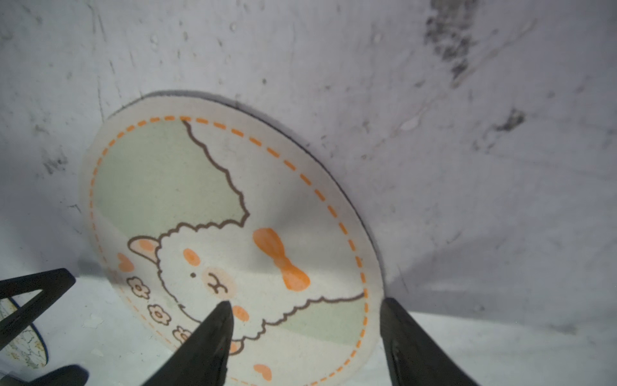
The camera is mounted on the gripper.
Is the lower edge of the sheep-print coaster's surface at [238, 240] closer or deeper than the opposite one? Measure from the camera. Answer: deeper
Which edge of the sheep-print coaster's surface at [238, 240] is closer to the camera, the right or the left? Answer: the right edge
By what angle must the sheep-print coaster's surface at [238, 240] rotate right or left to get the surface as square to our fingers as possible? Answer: turn it right by 15°
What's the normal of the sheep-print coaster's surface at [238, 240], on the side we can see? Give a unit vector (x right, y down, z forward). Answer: x=-0.25, y=0.39, z=-0.89
